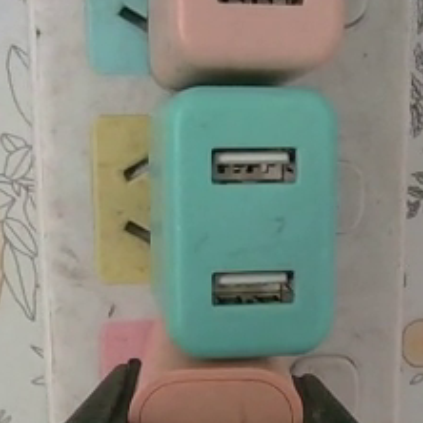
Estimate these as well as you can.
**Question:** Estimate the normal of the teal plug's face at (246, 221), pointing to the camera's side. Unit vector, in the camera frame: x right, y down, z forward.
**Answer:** x=0.09, y=0.09, z=-0.99

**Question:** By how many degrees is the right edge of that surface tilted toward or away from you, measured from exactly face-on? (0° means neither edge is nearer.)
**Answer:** away by 8°

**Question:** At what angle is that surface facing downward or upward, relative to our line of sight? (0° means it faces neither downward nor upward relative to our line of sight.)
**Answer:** down by 6°

